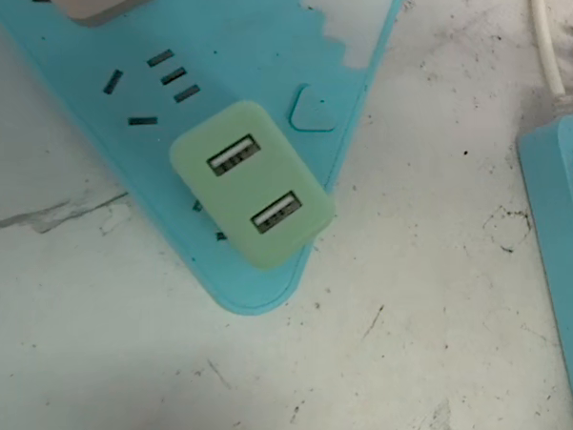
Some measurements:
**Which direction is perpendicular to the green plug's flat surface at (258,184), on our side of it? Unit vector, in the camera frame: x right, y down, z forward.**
[0.04, 0.00, -1.00]

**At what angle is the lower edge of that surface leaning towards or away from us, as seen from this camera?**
2 degrees towards us.

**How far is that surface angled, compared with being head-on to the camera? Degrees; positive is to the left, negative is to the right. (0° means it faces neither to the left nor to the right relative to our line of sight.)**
-1

